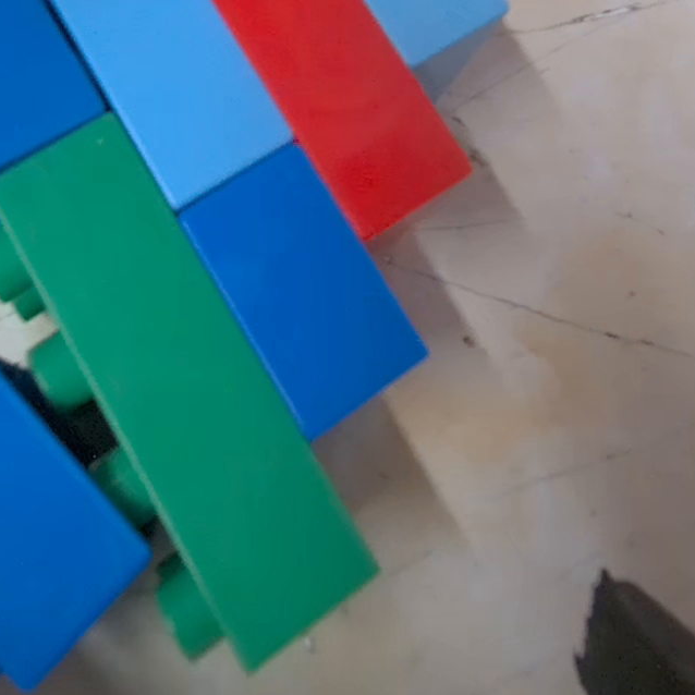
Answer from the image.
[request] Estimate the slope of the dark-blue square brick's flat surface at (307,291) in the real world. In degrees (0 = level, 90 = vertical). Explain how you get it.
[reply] Normal (right, down, forward): (0.24, -0.10, -0.97)
Up: (0.24, -0.13, -0.96)
Result: 2 deg
